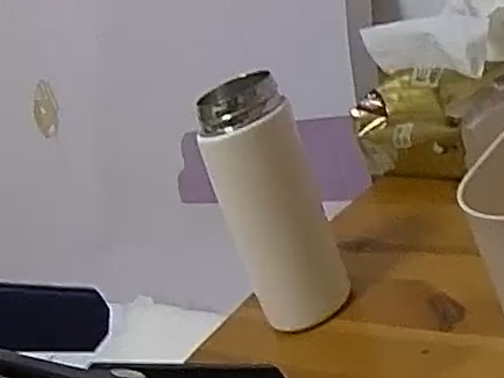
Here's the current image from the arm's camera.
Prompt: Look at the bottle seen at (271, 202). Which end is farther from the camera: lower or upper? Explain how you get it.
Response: Ends: lower (322, 320); upper (229, 81)
Axis, upper to lower (right, down, forward): (0.39, 0.86, 0.32)
Result: Lower

